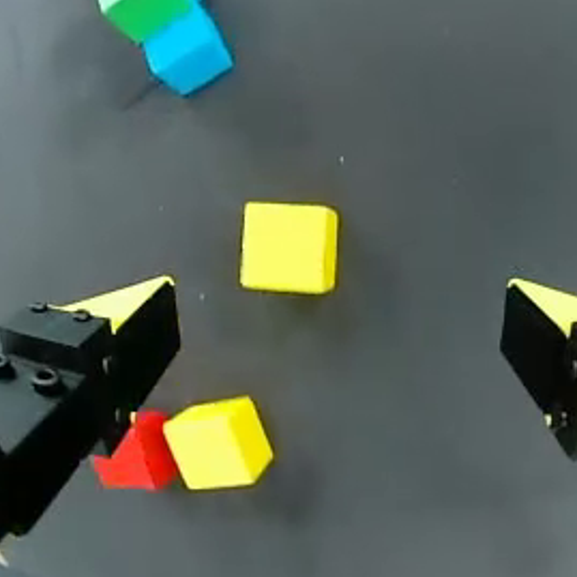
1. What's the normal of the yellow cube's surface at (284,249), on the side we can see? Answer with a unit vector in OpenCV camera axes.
x=-0.23, y=0.07, z=-0.97
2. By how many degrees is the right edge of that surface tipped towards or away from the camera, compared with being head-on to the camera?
14° towards
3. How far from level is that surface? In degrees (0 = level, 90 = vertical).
1°
